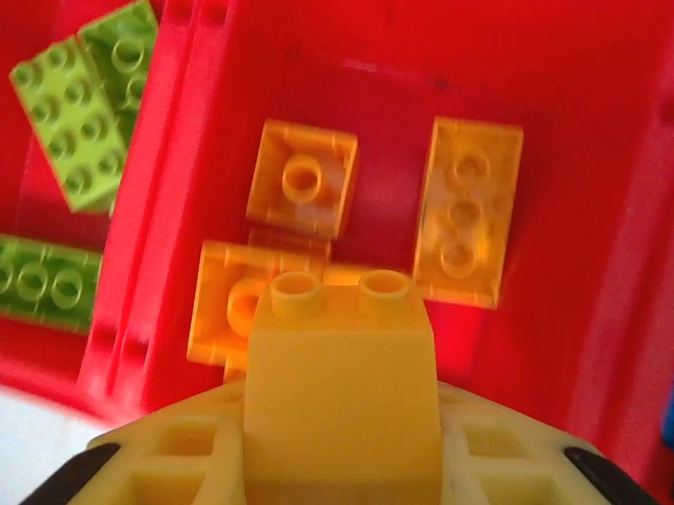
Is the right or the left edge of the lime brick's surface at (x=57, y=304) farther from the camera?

the left edge

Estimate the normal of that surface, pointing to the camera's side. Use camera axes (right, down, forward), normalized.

[-0.09, 0.06, -0.99]

